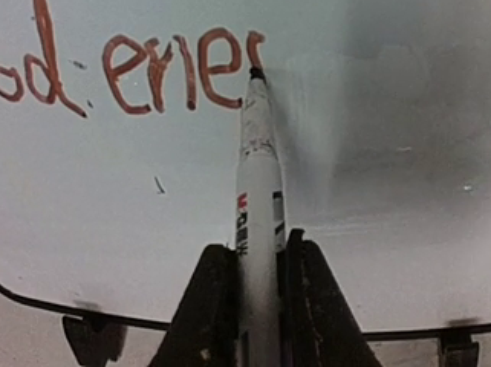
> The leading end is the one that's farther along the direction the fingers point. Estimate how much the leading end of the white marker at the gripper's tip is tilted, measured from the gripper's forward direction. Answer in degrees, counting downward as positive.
5
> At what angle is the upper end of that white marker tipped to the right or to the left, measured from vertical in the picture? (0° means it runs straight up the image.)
0°
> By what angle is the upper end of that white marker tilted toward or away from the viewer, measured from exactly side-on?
50° away from the viewer
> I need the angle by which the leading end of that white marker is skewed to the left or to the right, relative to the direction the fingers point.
0°
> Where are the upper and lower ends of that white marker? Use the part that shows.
column 257, row 68 and column 259, row 366
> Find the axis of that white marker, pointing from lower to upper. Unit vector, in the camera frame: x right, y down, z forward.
[0.02, -0.66, 0.75]
